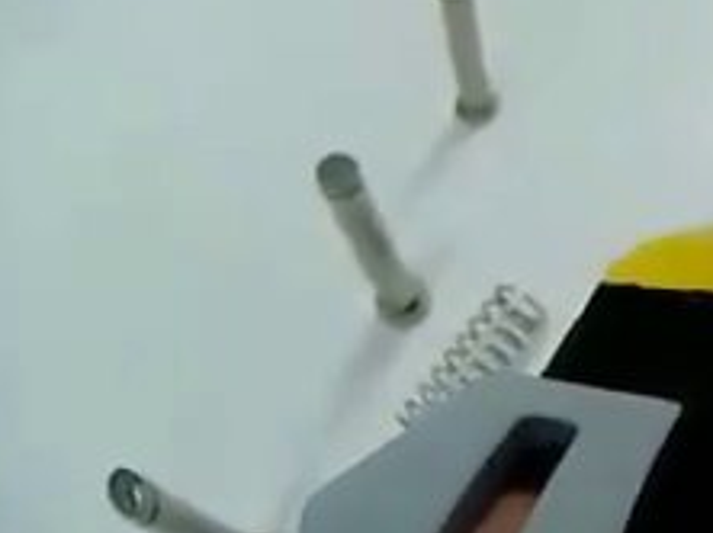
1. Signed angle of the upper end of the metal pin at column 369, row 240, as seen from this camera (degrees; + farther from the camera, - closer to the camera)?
-52
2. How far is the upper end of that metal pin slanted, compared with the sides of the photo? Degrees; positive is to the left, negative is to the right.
27
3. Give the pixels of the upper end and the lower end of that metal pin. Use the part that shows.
column 329, row 156 and column 415, row 321
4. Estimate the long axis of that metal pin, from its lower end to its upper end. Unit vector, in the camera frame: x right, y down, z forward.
[-0.30, -0.54, -0.79]
